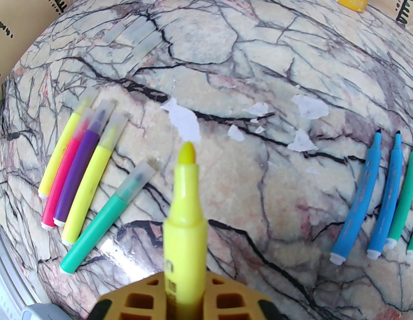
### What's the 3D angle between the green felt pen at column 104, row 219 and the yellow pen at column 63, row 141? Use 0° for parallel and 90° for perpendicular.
22°

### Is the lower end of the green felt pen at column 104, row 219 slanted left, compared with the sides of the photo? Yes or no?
yes

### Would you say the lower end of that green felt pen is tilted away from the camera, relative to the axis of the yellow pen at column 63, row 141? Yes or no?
yes

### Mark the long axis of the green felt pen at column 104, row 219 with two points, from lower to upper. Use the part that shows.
column 62, row 273 and column 149, row 164

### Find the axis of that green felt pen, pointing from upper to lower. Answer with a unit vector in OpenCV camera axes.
[-0.63, 0.76, -0.17]

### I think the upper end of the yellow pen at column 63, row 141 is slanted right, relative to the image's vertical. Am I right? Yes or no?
yes

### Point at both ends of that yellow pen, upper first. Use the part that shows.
column 92, row 87 and column 41, row 198

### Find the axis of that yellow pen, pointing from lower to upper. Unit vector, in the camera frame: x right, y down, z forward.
[0.30, -0.91, 0.30]

